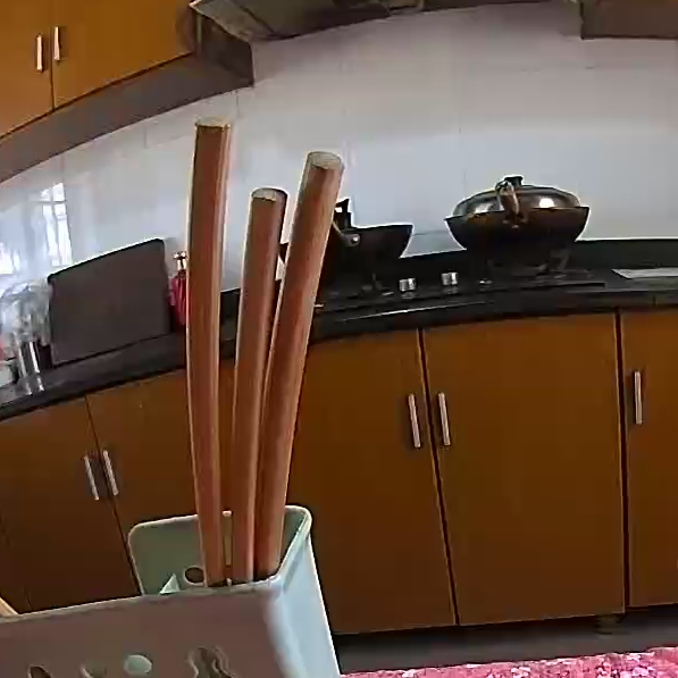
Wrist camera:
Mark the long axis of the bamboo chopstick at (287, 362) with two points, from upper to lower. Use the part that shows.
(328, 153) and (264, 576)
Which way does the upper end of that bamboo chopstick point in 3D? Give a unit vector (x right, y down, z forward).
[0.16, -0.86, -0.48]
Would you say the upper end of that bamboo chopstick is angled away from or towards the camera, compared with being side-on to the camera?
Towards the camera
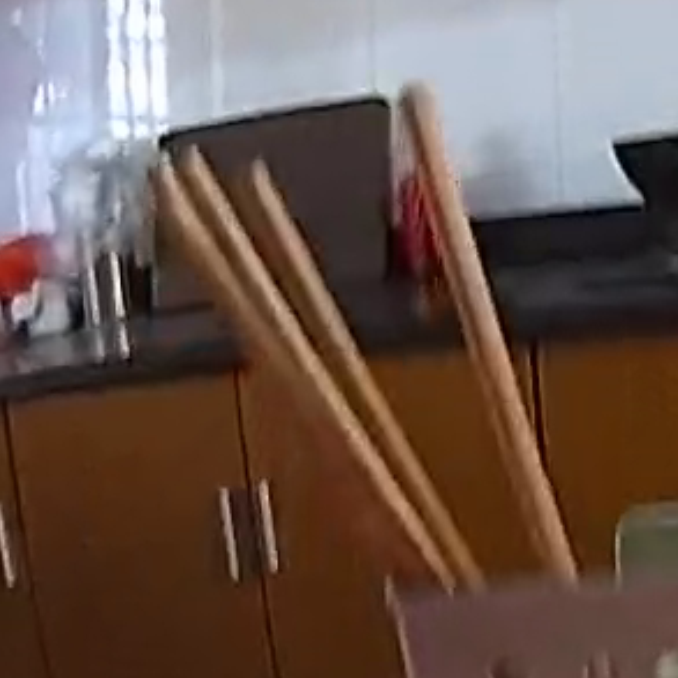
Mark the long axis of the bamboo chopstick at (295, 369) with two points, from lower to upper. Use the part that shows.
(437, 578) and (163, 158)
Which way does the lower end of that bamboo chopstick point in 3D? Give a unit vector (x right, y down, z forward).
[0.53, 0.80, 0.26]
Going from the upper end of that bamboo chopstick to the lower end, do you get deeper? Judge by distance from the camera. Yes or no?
Yes
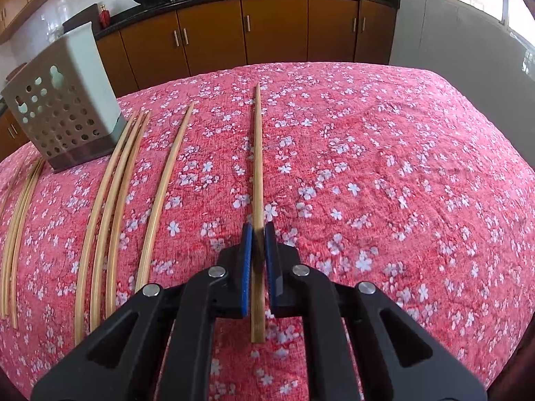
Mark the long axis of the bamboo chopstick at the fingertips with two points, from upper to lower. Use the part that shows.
(258, 84) and (257, 343)
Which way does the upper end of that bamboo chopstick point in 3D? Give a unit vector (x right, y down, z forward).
[-0.02, -0.83, 0.56]
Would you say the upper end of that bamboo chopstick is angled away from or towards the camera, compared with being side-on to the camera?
Away from the camera
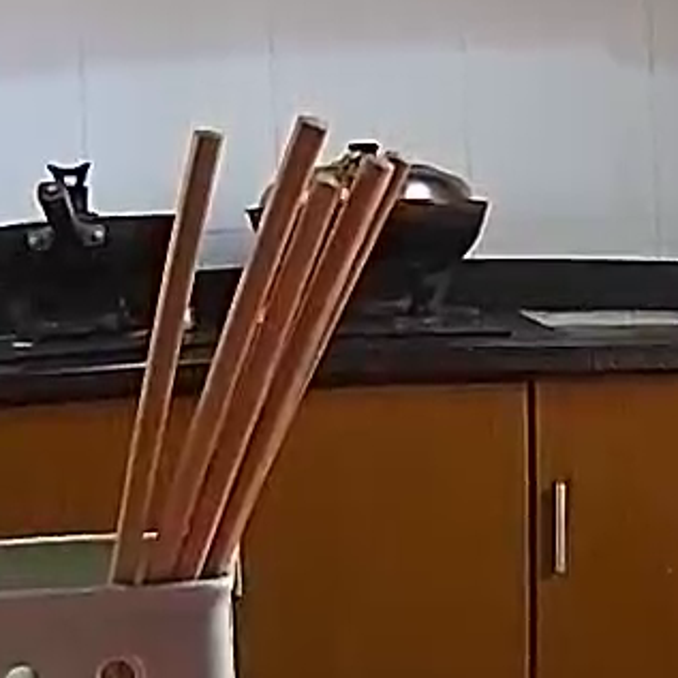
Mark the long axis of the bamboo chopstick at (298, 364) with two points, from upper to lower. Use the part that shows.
(392, 152) and (208, 579)
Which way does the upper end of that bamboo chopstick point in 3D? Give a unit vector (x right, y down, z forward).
[0.37, -0.86, -0.36]
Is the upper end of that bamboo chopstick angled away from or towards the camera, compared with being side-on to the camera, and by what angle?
Towards the camera by 23°
